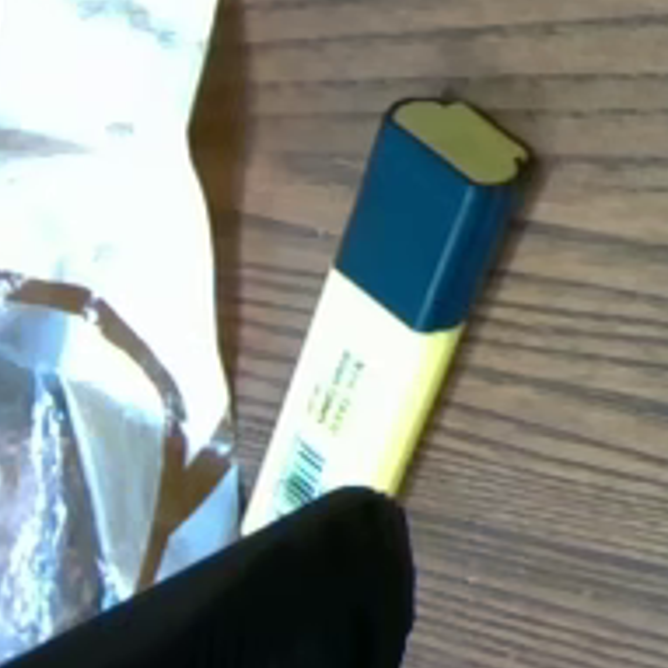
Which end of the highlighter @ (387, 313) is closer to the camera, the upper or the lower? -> The upper end
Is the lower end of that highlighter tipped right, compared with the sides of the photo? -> Nope
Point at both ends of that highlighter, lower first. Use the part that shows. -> (301, 543) and (464, 104)
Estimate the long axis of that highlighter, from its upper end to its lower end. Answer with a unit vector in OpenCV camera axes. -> x=-0.19, y=0.69, z=0.70
